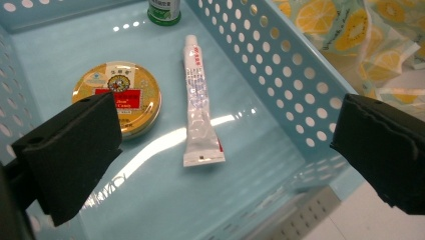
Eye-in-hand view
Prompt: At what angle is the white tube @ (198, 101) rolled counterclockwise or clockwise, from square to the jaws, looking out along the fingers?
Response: CCW by 9 degrees.

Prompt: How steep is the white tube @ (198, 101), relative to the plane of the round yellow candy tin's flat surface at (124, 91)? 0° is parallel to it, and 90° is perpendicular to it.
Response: 2 degrees.

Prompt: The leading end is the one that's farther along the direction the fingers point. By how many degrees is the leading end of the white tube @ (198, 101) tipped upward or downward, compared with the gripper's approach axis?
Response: Up by 51 degrees.

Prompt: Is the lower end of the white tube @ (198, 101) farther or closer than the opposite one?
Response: Closer.

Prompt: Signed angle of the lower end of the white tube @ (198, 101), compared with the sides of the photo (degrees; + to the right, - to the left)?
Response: 6

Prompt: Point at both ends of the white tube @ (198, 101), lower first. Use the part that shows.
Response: (205, 164) and (190, 35)

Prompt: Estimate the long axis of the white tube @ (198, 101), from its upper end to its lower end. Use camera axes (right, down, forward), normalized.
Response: x=0.12, y=0.93, z=-0.36

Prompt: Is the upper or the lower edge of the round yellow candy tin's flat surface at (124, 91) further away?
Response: Upper.

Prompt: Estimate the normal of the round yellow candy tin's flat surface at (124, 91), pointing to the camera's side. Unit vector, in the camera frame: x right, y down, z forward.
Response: x=0.15, y=-0.41, z=-0.90

